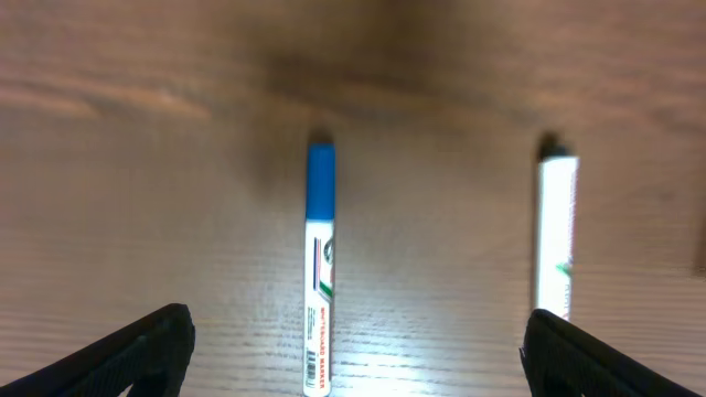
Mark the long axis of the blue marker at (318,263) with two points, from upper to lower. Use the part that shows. (322,143) and (315,396)
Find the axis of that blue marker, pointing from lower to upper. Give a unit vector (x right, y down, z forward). x=0.03, y=-1.00, z=-0.06
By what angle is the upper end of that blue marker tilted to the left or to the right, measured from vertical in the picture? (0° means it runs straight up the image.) 1° to the right
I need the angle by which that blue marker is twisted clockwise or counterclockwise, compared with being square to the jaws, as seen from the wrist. 1° clockwise
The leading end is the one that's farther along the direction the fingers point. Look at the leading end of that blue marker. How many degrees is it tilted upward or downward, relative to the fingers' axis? 67° upward
